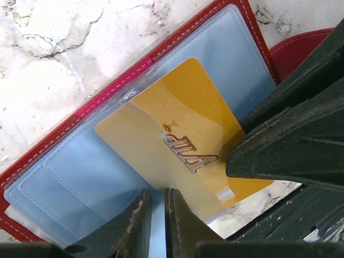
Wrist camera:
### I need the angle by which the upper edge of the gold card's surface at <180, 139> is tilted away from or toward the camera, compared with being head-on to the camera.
31 degrees toward

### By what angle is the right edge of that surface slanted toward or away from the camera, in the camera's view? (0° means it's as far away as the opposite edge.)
7 degrees away

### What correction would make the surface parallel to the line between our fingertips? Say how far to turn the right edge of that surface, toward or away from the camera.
Turn it 4 degrees toward the camera

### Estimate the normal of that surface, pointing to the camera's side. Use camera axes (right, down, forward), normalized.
x=0.08, y=0.48, z=-0.87

